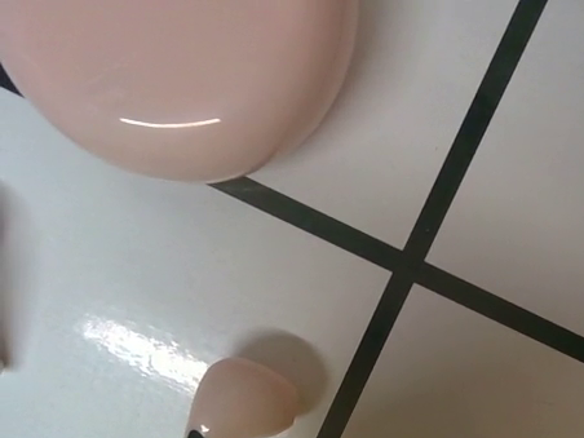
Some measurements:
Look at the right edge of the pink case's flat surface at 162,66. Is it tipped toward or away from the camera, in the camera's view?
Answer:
Toward.
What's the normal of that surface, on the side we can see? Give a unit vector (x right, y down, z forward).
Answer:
(-0.24, -0.05, -0.97)
